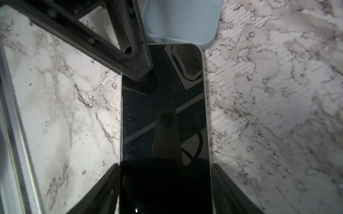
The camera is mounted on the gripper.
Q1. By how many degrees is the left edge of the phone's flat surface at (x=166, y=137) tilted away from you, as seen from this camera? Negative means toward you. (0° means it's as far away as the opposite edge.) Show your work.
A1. Normal (right, down, forward): [0.00, -0.16, -0.99]
Result: 2

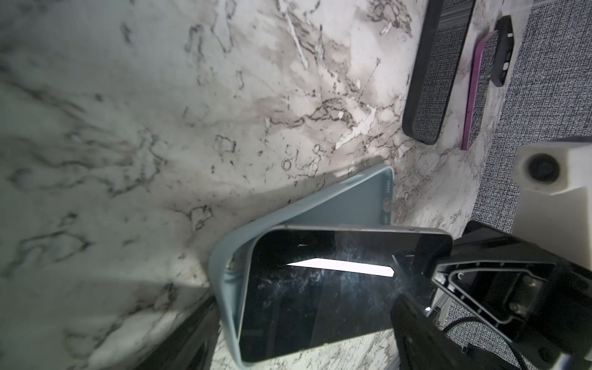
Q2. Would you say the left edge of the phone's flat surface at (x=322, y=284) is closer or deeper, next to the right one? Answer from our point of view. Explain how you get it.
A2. Normal (right, down, forward): [0.41, 0.23, -0.88]
Result: closer

